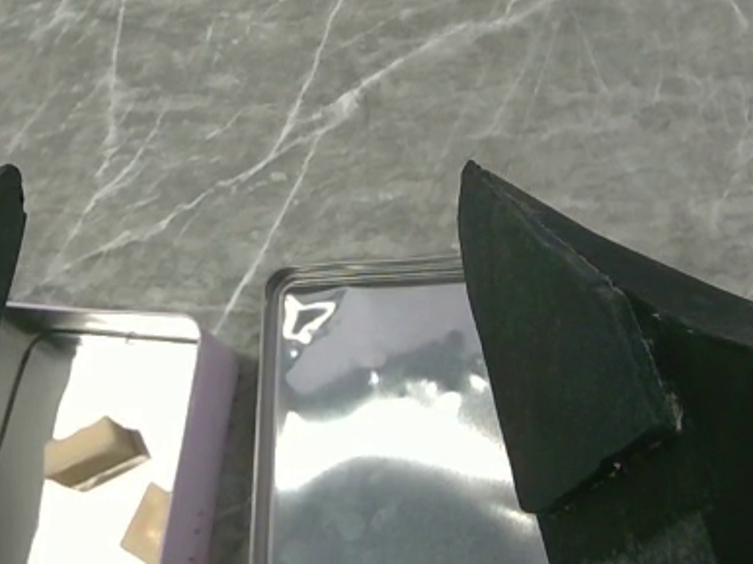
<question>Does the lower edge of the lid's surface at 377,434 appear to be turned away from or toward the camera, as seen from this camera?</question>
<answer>Toward</answer>
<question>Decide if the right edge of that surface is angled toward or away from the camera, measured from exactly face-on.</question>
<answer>Toward</answer>
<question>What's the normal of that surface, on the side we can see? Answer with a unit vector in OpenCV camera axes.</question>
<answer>(-0.17, -0.34, -0.93)</answer>
